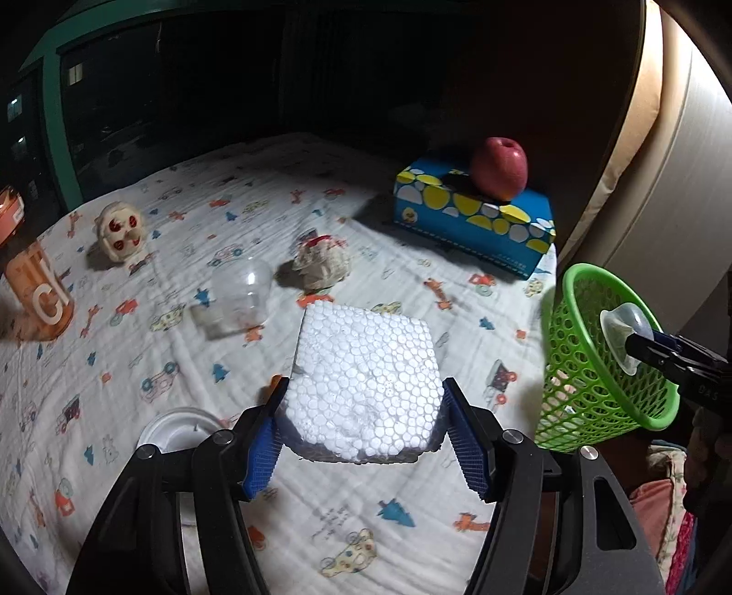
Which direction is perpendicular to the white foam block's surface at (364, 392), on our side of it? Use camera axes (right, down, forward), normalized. x=0.28, y=-0.59, z=-0.76
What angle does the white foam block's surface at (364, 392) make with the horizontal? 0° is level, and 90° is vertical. 11 deg.
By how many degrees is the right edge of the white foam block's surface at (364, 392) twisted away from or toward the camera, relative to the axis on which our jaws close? Away from the camera by 15 deg.
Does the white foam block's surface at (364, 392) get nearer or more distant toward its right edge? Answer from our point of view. More distant.
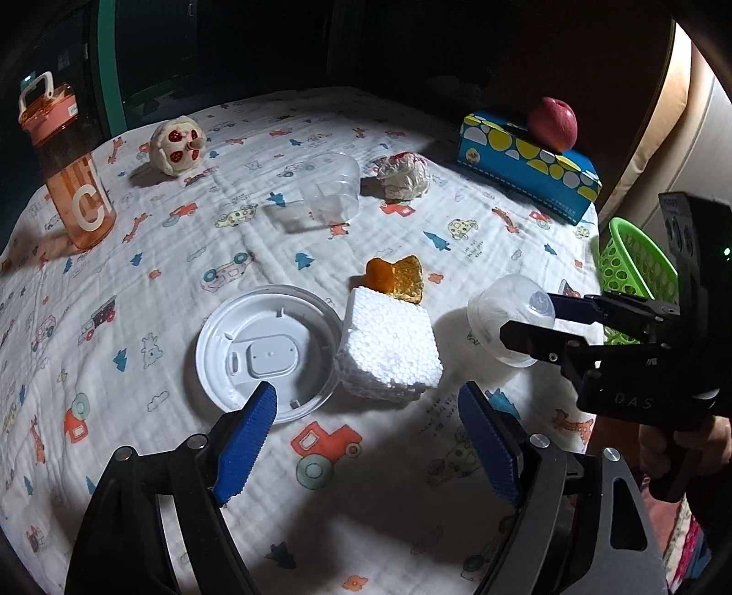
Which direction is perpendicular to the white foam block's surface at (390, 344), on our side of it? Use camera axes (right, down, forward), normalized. x=0.45, y=-0.58, z=-0.68
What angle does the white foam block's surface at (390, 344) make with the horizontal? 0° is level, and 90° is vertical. 21 deg.
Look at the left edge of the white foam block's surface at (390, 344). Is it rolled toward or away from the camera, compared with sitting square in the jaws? Toward the camera.
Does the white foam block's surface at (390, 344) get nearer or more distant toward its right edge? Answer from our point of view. More distant.
